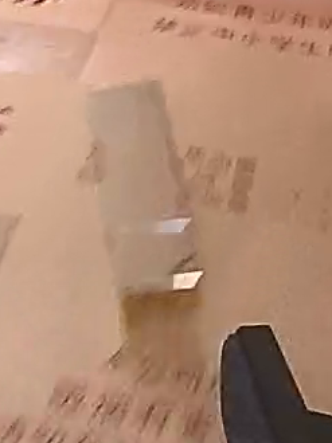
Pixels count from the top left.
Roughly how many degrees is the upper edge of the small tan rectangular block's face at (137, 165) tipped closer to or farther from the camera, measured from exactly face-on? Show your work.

Normal (right, down, forward): [0.01, -0.54, -0.84]
Result: Farther from the camera by 36°.

